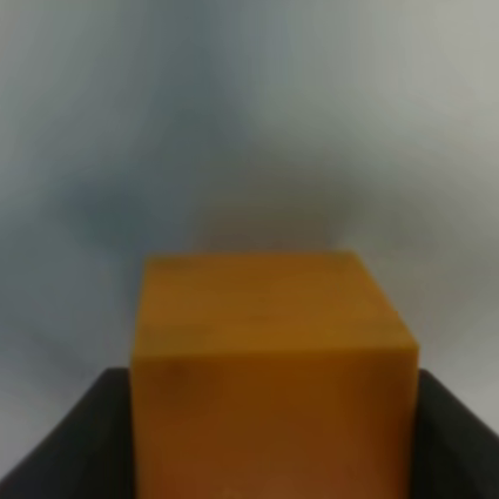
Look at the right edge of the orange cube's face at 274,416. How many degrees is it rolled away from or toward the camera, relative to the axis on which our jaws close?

away from the camera by 6°

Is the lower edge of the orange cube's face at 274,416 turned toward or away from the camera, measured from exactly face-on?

away from the camera

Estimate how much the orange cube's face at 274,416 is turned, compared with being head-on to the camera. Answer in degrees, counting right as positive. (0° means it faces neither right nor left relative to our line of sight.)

9

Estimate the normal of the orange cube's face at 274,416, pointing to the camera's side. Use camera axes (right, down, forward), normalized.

x=0.10, y=0.27, z=-0.96

